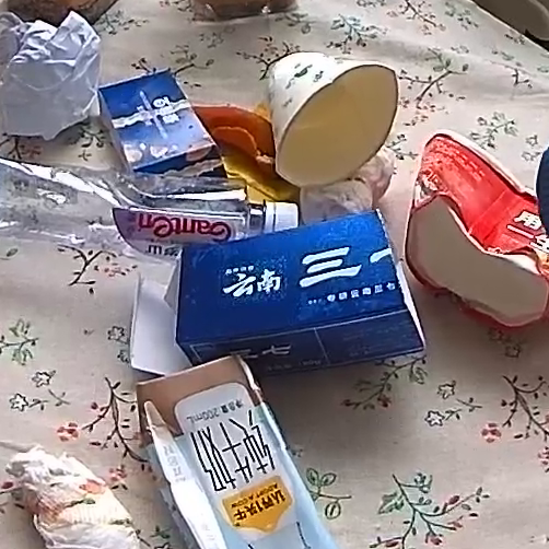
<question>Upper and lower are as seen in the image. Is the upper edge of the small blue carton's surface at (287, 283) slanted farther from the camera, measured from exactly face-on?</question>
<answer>Yes.</answer>
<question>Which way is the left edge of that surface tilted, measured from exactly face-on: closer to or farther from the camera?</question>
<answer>Farther from the camera.</answer>
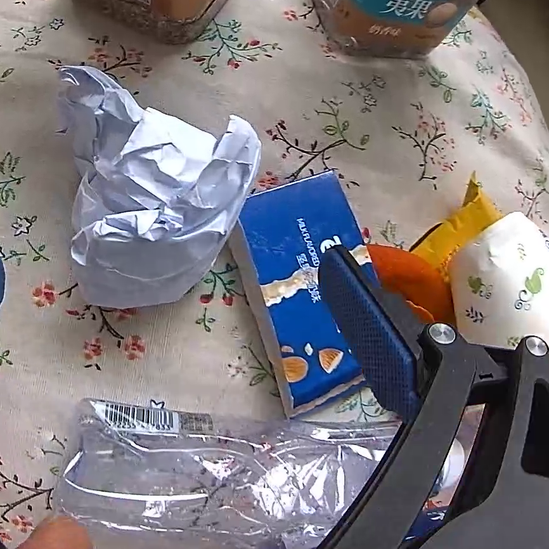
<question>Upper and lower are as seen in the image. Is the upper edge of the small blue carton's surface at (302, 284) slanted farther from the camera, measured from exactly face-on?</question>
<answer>Yes.</answer>
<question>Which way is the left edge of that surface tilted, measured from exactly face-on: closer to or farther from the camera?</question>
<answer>Closer to the camera.</answer>
